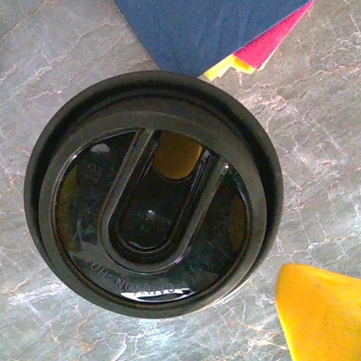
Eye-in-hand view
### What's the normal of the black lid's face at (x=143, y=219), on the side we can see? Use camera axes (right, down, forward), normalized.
(0.05, 0.40, -0.92)

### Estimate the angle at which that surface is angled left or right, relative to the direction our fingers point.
5° left

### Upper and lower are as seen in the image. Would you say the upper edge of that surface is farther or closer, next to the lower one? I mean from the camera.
closer

